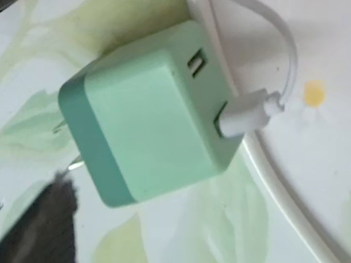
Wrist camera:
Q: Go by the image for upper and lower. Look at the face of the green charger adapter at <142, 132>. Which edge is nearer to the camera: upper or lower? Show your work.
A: Normal (right, down, forward): [-0.33, 0.47, -0.82]
Result: upper
